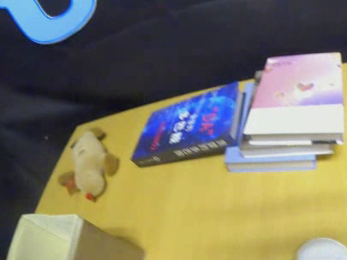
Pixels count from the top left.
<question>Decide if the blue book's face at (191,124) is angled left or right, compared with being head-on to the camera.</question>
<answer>left</answer>
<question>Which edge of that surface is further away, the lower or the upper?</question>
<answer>upper</answer>
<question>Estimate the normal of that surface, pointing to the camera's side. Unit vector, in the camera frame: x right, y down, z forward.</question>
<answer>(-0.59, -0.64, -0.48)</answer>
